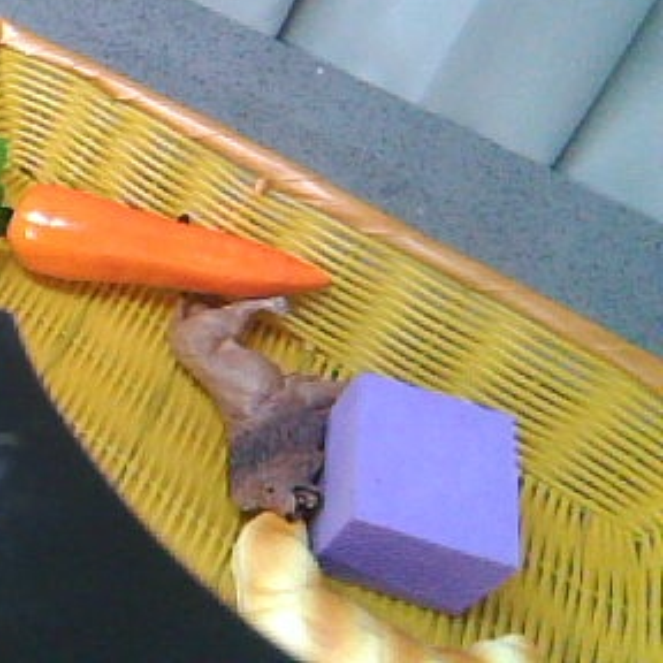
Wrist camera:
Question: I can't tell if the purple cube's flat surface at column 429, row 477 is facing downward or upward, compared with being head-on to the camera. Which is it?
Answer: Up.

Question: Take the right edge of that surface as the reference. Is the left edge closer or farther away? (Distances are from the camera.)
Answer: Closer.

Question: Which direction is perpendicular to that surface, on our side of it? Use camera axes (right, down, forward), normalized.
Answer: (0.31, -0.49, -0.81)

